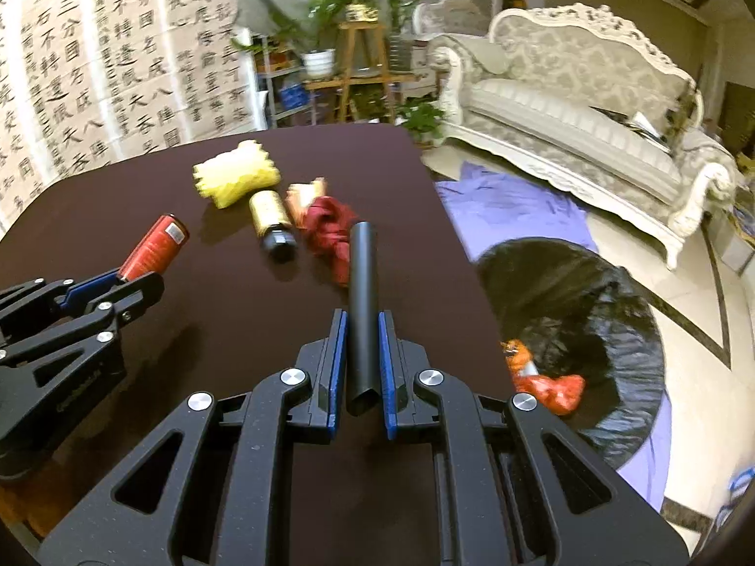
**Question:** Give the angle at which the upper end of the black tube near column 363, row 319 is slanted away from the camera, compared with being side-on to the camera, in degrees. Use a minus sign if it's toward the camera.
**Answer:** 34

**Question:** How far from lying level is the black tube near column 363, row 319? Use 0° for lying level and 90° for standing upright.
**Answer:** 2 degrees

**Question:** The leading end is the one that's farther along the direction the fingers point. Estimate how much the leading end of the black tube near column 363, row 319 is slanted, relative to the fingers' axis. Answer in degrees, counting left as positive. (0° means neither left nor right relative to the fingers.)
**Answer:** 1

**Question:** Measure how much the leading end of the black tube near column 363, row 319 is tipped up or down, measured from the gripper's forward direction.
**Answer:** 31 degrees up

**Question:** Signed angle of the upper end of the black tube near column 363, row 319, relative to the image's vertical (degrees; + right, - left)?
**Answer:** -1

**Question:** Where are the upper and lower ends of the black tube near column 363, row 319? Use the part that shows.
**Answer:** column 361, row 221 and column 365, row 415

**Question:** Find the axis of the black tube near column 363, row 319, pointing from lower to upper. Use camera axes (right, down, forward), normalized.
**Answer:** x=-0.05, y=-0.79, z=0.61

